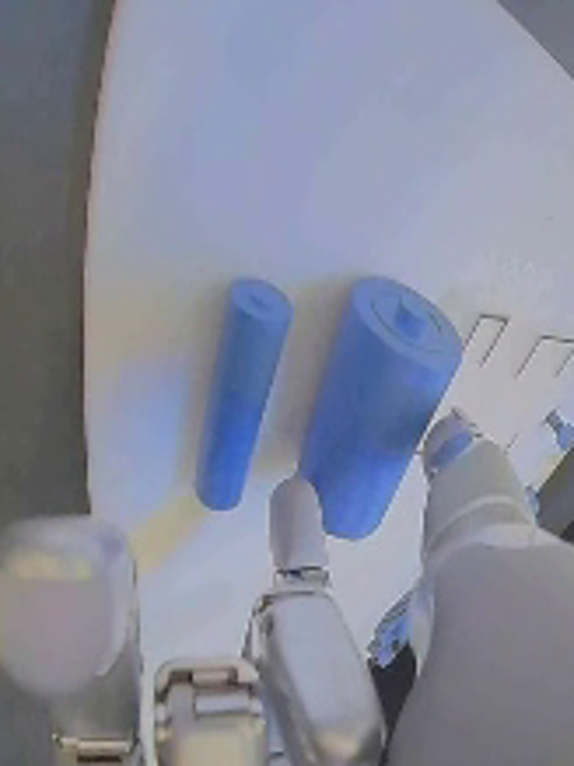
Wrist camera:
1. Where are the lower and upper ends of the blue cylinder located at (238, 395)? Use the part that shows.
(214, 509) and (266, 282)
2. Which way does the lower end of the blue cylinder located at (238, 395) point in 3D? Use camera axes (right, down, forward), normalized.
x=-0.29, y=0.79, z=0.54
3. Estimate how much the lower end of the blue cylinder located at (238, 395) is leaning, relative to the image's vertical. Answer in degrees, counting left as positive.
13
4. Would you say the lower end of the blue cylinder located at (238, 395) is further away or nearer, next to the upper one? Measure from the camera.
further away
